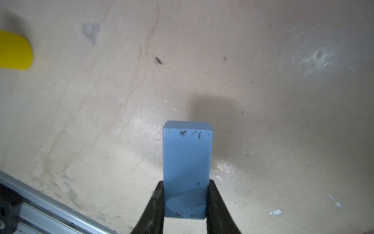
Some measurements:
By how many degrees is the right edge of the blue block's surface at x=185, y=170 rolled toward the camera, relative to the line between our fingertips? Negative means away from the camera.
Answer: 1
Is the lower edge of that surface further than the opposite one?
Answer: yes
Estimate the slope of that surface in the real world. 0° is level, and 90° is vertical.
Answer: 6°
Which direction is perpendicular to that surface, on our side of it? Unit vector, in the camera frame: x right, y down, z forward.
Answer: (0.00, 0.22, -0.97)
